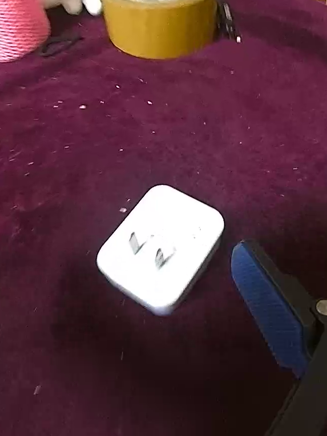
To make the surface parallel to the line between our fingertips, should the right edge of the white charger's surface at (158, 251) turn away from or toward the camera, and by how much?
Turn it 9 degrees away from the camera.
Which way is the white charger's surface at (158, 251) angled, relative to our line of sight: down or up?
Up.
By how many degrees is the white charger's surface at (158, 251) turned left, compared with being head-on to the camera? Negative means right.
1
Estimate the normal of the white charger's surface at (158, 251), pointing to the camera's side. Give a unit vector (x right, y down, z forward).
(-0.01, -0.44, -0.90)
